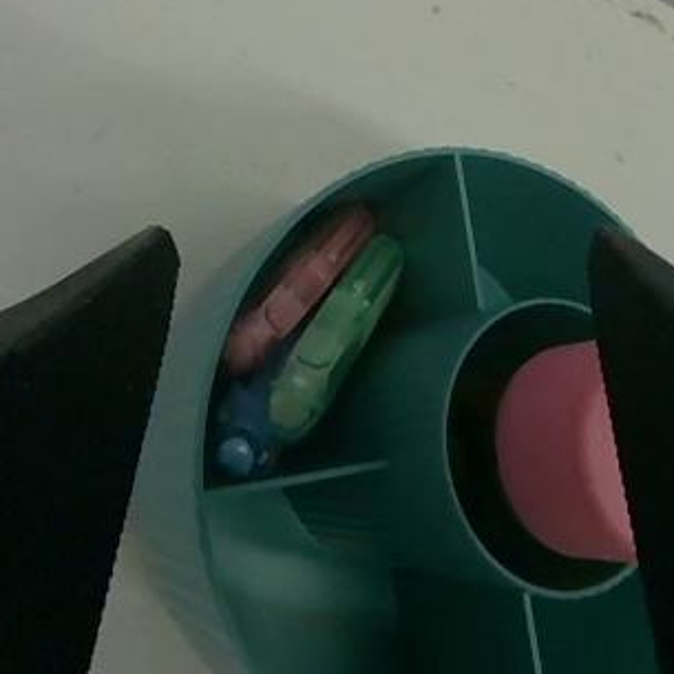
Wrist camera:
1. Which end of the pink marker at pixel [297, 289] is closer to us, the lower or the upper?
Lower.
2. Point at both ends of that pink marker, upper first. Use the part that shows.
[367, 210] and [223, 372]
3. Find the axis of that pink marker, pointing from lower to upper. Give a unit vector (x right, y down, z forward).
x=0.54, y=-0.67, z=0.51
